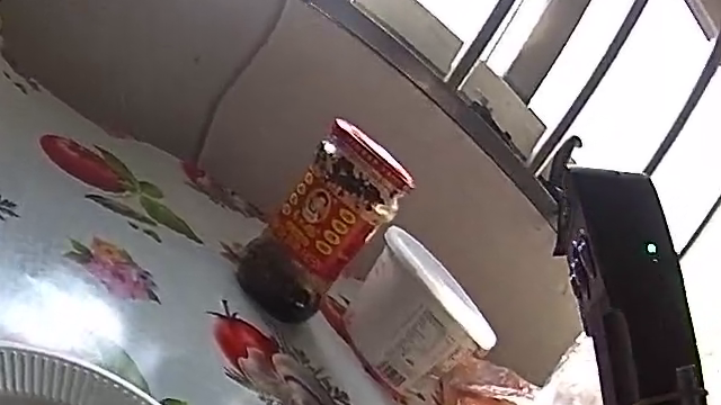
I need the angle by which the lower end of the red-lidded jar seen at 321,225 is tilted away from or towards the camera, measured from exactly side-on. away by 12°
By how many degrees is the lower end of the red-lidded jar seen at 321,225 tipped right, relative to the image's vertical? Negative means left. -37
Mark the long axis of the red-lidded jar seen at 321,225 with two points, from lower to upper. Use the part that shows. 259,304 and 380,145
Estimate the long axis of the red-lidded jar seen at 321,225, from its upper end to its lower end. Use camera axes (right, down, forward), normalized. (-0.63, 0.76, 0.14)
